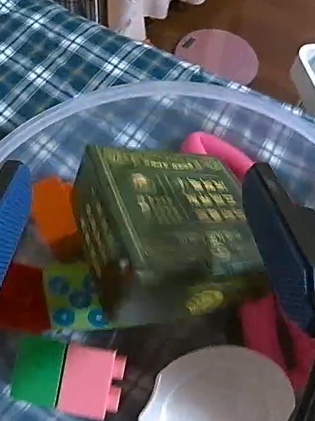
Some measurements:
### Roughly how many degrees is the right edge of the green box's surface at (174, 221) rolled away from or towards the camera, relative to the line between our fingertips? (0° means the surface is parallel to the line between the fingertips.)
17 degrees away

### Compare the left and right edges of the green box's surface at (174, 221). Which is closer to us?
left

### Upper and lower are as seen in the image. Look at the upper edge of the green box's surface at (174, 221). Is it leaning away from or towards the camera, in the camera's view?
away

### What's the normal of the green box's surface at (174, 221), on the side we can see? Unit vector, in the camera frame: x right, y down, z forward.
[0.34, -0.62, -0.71]

